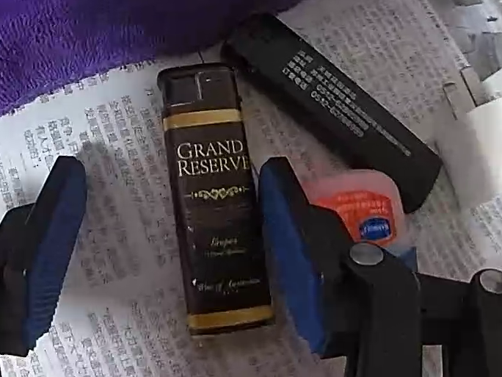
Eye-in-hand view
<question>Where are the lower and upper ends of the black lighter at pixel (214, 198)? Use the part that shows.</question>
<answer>(232, 331) and (194, 64)</answer>
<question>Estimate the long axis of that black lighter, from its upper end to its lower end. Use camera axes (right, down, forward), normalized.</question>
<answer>x=0.17, y=0.97, z=-0.17</answer>
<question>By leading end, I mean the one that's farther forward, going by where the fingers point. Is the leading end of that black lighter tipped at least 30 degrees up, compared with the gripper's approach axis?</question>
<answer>Yes</answer>
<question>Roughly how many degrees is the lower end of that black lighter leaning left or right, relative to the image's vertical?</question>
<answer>8 degrees right</answer>
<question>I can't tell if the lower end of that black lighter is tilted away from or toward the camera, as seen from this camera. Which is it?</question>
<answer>Toward</answer>
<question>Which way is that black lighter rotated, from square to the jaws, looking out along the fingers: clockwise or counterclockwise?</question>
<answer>Counterclockwise</answer>
